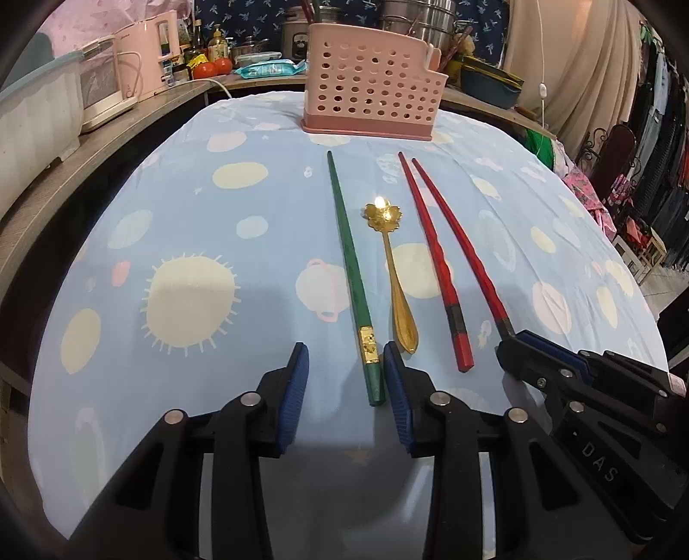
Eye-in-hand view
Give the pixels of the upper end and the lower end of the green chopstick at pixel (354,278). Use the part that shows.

(328,151) and (378,405)

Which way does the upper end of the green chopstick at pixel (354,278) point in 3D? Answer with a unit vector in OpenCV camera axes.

(-0.13, -0.78, 0.61)

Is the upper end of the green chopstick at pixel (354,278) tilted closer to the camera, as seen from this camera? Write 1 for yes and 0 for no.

0

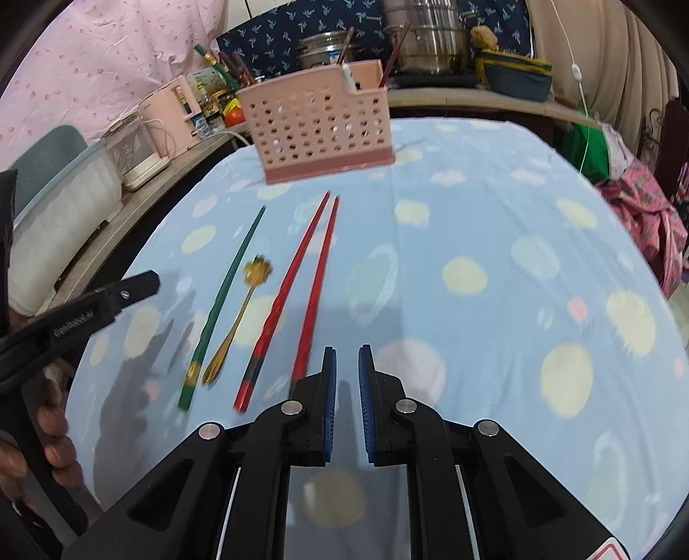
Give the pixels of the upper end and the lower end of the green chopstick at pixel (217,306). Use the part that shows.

(264,206) and (182,410)

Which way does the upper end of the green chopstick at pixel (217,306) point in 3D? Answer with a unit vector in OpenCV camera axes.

(0.07, -0.75, 0.66)

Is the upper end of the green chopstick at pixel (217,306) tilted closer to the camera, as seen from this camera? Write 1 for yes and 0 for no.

0

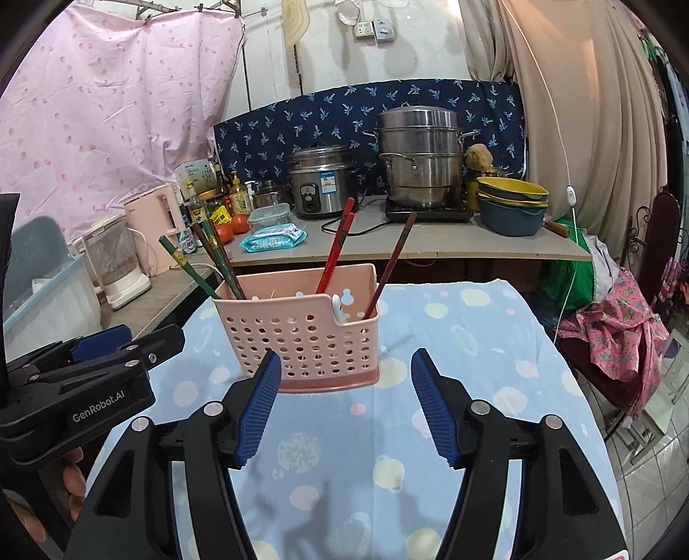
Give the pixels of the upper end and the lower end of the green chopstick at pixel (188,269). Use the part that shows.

(160,236) and (218,300)

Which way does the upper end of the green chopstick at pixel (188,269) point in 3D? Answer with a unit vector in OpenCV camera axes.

(-0.33, -0.64, -0.70)

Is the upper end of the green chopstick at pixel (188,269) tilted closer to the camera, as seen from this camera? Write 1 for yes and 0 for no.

1

